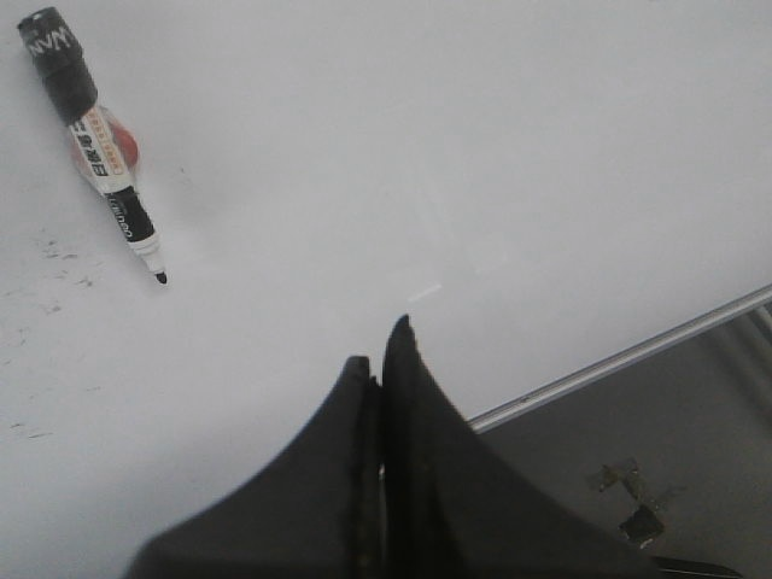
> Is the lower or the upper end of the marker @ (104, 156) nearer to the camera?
the upper end
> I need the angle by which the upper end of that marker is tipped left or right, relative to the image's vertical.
left by 25 degrees
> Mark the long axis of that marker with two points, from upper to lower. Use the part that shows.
(36, 10) and (163, 283)
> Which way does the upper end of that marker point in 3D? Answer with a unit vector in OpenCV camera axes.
x=-0.18, y=-0.81, z=-0.56
